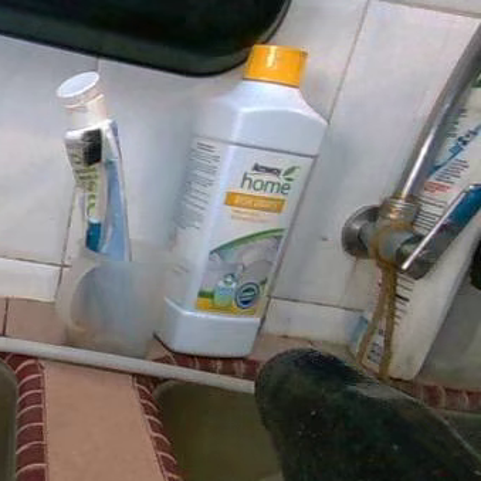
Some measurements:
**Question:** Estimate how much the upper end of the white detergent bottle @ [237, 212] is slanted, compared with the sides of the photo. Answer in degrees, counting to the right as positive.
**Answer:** 16

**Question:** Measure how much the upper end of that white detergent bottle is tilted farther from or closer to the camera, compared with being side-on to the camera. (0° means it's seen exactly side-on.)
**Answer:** closer to the camera by 5 degrees

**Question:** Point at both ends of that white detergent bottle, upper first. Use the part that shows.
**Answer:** [284, 46] and [196, 356]

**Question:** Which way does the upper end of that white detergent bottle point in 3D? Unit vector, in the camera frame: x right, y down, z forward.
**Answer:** (0.24, -0.96, -0.12)

